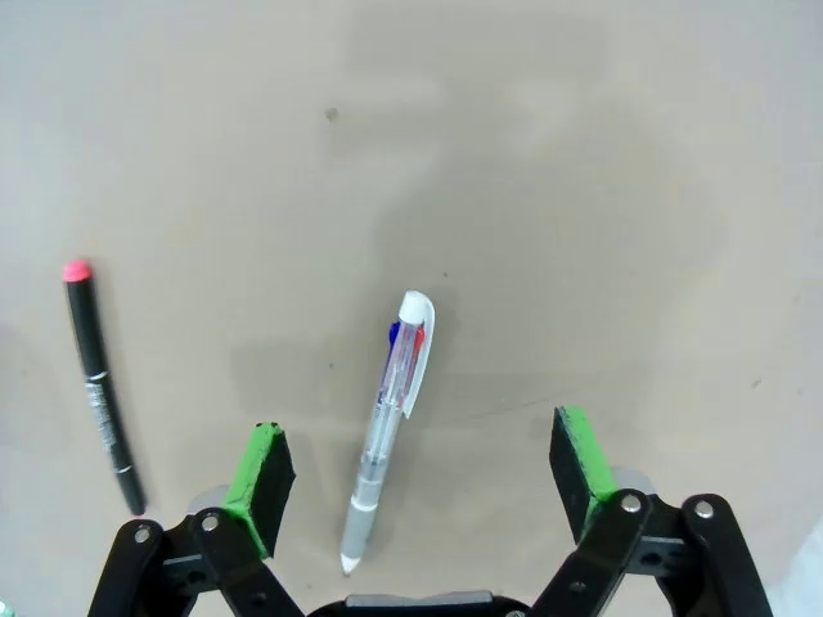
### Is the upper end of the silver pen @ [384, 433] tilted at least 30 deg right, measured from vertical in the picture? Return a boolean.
False

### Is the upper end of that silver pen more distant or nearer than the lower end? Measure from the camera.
Nearer

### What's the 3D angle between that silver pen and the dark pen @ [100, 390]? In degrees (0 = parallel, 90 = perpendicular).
10 deg

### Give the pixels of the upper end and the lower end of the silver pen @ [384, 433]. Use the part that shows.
[424, 293] and [343, 573]

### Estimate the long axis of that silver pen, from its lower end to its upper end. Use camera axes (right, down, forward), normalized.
x=0.25, y=-0.90, z=-0.36

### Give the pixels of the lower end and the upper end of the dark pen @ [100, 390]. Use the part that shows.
[140, 515] and [76, 261]

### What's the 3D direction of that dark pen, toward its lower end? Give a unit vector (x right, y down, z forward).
x=-0.08, y=0.93, z=0.36

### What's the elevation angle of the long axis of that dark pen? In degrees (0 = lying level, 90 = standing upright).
1 deg

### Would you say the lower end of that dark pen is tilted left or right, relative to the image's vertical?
Right

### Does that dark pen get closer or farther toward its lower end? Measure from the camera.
Farther

